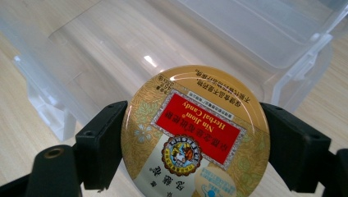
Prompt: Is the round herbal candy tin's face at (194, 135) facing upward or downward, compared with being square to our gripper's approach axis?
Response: Up.

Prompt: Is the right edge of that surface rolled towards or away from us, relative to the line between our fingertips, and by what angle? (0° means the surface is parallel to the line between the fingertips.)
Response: Towards by 2°.

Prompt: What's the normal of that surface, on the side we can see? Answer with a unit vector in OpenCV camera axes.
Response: (-0.03, -0.19, -0.98)

